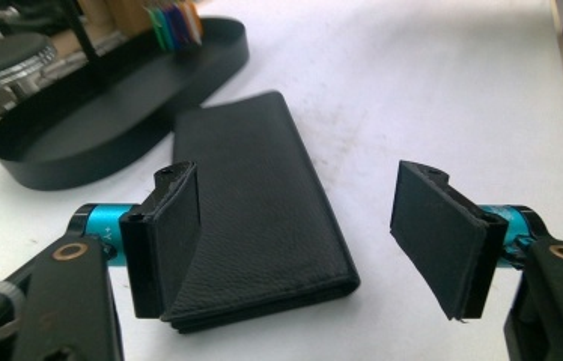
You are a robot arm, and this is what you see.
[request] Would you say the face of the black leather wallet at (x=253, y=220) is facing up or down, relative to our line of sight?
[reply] up
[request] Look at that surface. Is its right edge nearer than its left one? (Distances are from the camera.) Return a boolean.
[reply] true
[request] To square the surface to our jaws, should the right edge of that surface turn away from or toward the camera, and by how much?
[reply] turn it 8° away from the camera
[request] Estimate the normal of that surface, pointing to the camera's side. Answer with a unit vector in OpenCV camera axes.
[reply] (-0.10, -0.70, -0.70)
